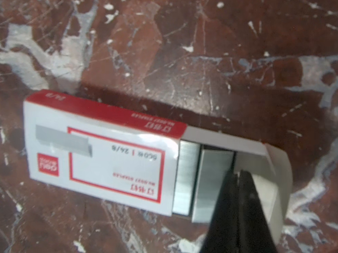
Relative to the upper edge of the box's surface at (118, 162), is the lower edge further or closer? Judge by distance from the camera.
Further.

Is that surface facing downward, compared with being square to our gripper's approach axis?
Nope.

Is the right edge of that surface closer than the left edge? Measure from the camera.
Yep.

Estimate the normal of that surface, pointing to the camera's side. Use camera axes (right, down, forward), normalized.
(-0.35, 0.52, -0.78)

